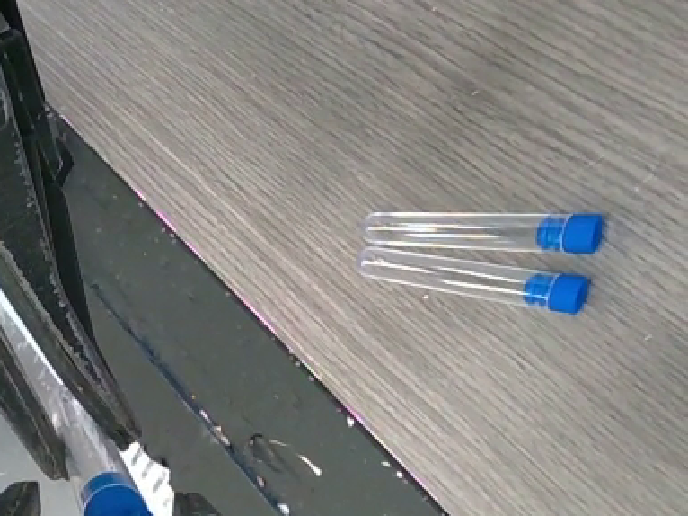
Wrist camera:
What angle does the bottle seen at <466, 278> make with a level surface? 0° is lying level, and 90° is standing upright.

7°

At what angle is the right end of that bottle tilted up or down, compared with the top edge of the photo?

9° down

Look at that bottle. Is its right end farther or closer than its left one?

closer

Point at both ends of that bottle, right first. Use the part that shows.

<586, 298> and <359, 260>

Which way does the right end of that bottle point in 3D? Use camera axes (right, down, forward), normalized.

[0.80, 0.16, -0.58]

